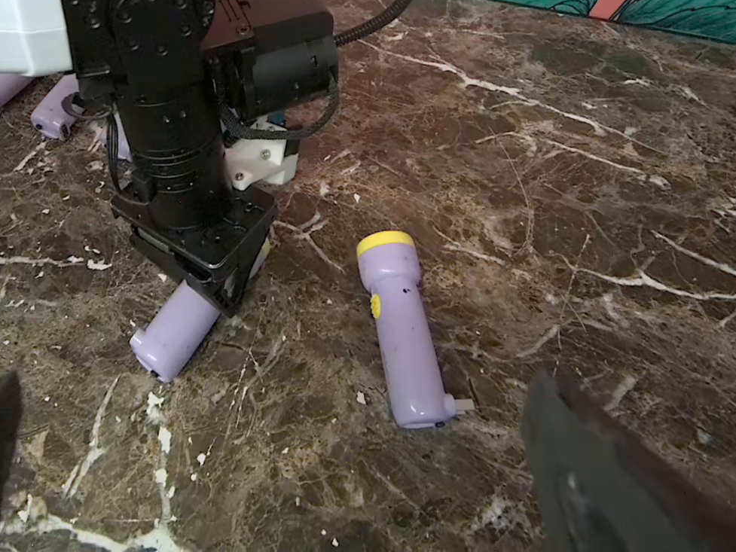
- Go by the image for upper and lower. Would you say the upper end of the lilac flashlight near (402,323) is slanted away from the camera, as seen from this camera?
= Yes.
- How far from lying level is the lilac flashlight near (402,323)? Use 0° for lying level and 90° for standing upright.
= 4 deg.
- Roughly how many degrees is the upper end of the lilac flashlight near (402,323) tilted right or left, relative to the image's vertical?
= Left by 13 deg.
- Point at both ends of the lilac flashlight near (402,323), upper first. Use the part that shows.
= (380,232) and (426,428)
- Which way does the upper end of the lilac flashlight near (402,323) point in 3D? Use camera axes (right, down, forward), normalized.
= (-0.19, -0.92, 0.35)
